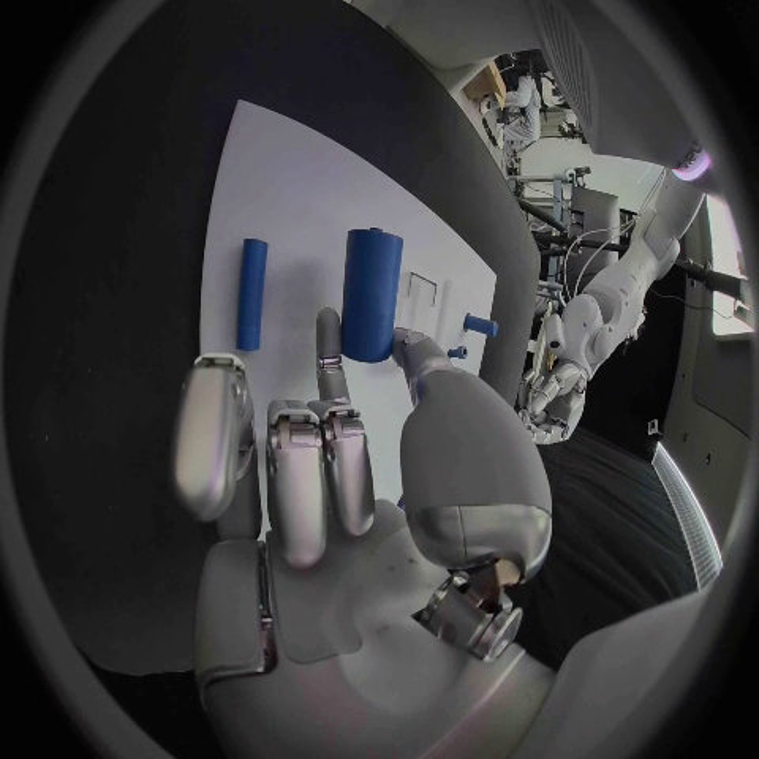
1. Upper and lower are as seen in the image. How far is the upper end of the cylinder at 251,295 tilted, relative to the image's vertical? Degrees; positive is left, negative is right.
-5
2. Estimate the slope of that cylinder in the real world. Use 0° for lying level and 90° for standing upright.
0 degrees
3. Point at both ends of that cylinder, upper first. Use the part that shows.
257,239 and 248,350
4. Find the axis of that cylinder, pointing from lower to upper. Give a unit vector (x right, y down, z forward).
x=0.16, y=-0.96, z=-0.23
